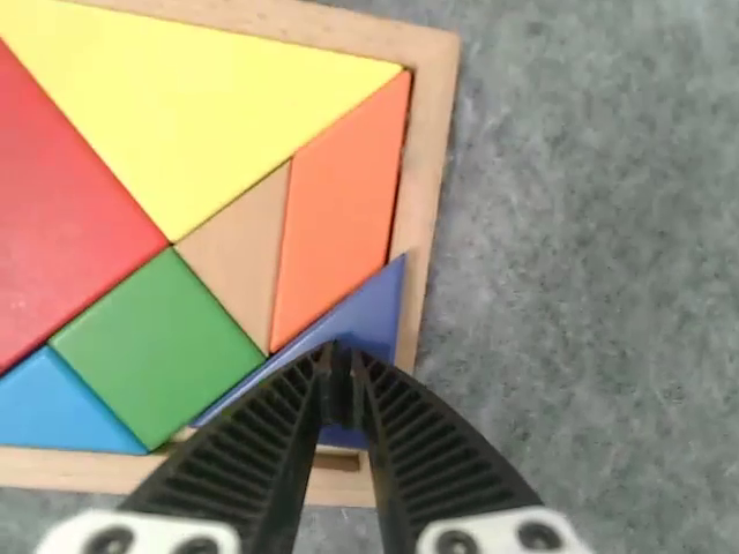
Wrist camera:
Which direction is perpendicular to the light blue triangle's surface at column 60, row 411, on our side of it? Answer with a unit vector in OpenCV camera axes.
(0.08, 0.15, -0.99)
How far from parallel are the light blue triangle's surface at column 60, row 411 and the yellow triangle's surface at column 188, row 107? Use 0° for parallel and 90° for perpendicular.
5°
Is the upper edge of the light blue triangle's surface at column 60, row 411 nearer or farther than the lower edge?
Nearer
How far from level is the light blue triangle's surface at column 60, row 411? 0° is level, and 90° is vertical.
3°
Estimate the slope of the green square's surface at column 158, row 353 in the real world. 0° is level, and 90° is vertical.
1°
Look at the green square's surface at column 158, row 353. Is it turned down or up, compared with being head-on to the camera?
Down
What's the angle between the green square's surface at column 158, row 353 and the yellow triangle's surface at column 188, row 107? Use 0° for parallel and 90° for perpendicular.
3°
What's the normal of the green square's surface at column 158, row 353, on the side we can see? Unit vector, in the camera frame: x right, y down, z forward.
(0.11, 0.12, -0.99)
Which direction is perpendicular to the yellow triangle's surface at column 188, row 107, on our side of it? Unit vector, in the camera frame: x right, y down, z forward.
(0.12, 0.08, -0.99)
